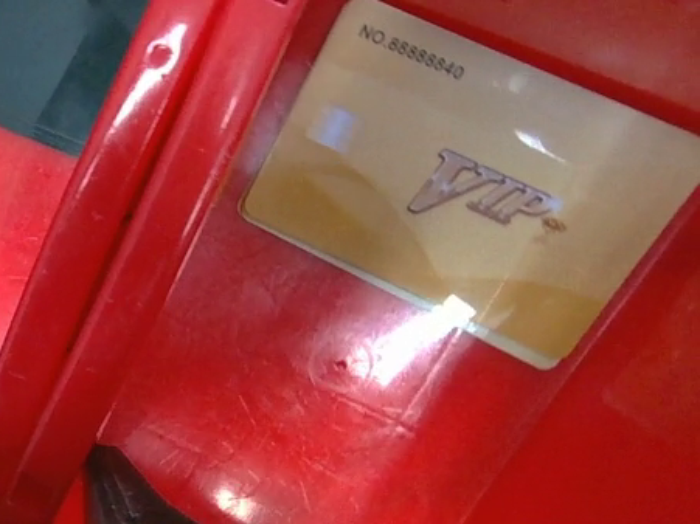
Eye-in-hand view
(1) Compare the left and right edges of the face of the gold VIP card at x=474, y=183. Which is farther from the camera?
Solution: Right.
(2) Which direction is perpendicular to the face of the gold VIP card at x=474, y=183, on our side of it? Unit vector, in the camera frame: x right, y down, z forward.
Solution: (0.19, 0.07, -0.98)
